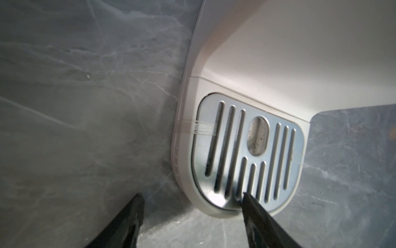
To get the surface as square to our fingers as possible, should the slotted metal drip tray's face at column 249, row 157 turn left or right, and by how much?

turn it 22 degrees left

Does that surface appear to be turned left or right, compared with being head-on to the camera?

right

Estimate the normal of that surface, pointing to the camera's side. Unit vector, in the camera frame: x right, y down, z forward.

(0.36, -0.01, -0.93)

